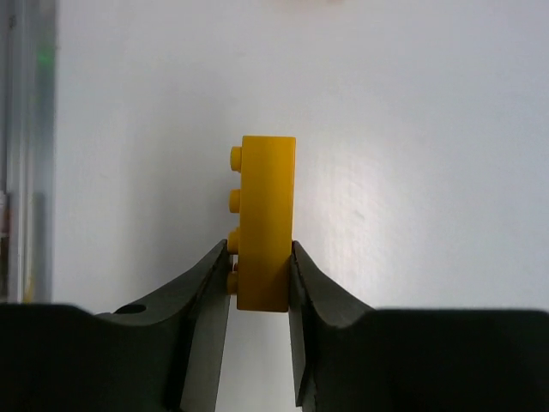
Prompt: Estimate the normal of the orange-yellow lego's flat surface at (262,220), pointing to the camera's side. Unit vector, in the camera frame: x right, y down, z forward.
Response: (-0.07, 0.01, -1.00)

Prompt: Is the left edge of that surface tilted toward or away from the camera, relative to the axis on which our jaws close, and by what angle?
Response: away by 4°

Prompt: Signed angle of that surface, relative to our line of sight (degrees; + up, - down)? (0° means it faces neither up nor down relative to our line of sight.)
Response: -3

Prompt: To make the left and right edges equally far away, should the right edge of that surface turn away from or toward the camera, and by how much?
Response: turn it away from the camera by 6°

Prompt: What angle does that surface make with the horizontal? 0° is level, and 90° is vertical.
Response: 3°

